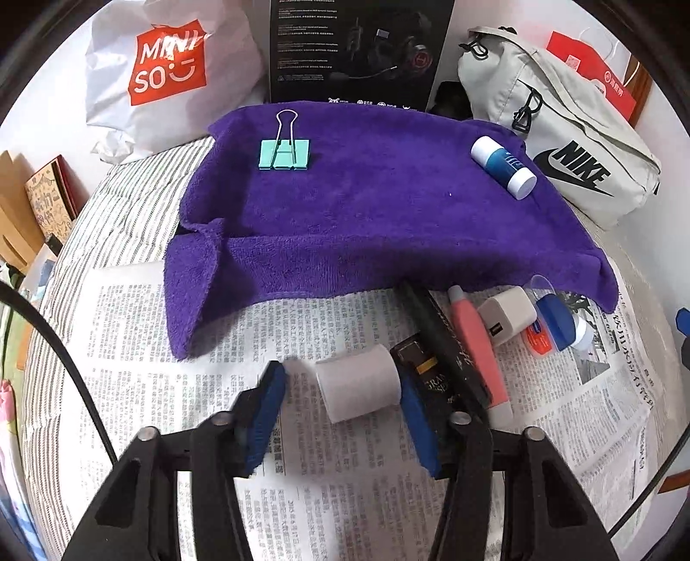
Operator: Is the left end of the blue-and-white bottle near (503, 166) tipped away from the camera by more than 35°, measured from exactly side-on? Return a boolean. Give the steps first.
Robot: Ends: left (474, 142); right (530, 193)
Axis, right to left (right, down, forward): x=-0.43, y=-0.78, z=0.45
Result: false
